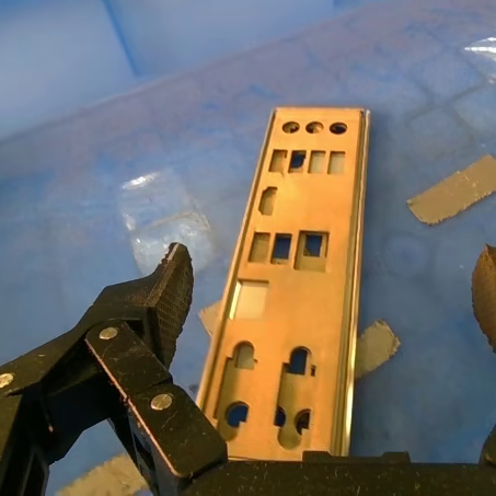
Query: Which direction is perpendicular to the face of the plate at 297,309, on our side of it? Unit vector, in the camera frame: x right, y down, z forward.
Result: x=-0.20, y=-0.55, z=-0.81
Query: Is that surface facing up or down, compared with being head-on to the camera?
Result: Up
